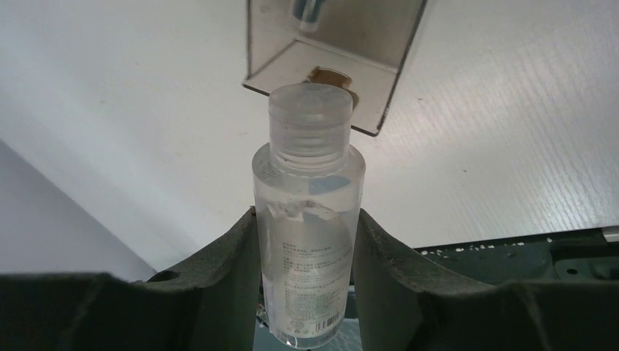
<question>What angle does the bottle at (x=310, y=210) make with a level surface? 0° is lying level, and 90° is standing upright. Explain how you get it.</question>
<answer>Ends: upper (x=312, y=83); lower (x=307, y=349)
Axis, lower to upper (right, down, forward): (0.01, -0.90, -0.44)
Up: (-0.41, 0.63, -0.66)
Result: 16 degrees</answer>
